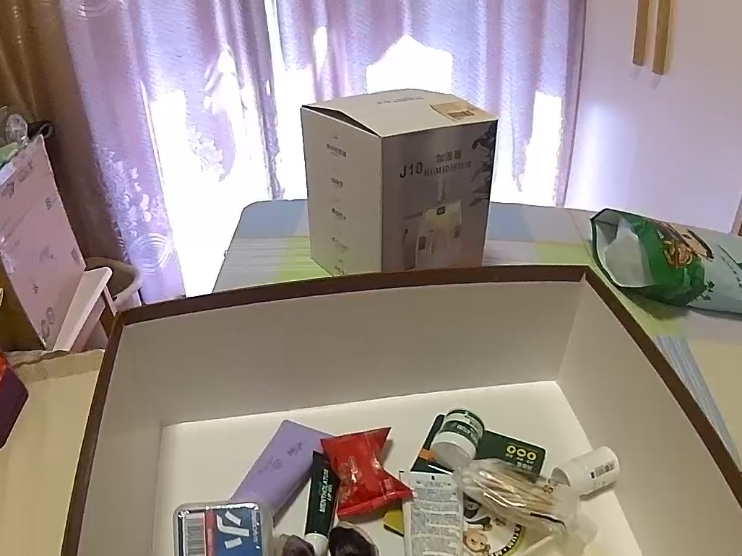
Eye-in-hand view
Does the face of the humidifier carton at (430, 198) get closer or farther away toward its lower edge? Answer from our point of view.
Farther away.
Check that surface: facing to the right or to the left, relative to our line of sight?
To the right.
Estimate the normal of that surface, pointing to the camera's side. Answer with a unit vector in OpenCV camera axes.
(0.57, 0.45, -0.69)
